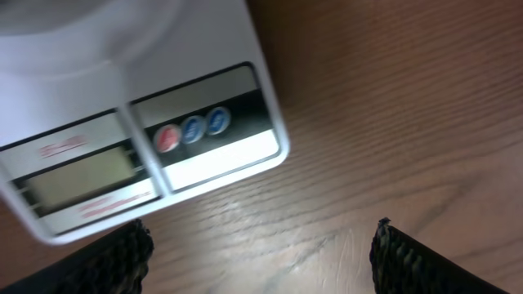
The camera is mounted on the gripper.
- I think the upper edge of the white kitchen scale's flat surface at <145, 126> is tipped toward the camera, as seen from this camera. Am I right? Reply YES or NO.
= YES
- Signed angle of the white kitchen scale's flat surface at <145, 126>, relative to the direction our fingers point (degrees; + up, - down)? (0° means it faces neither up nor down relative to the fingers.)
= 10
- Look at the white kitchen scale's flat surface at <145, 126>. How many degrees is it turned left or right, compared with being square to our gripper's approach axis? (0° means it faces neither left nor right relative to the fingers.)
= 9 degrees right
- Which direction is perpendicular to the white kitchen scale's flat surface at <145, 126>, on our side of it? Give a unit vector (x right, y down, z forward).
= (0.15, 0.28, -0.95)
